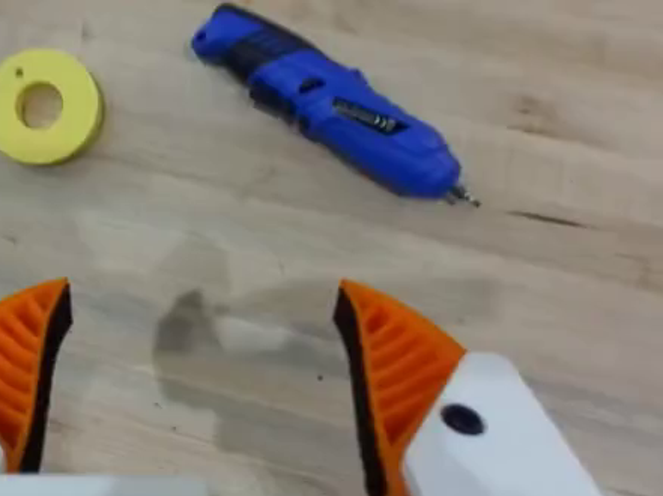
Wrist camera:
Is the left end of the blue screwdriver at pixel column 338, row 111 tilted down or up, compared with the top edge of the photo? Up.
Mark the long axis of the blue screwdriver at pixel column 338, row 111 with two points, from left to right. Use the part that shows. column 205, row 17 and column 475, row 208
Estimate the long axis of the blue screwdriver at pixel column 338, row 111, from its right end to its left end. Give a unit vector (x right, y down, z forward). [-0.79, -0.61, -0.06]
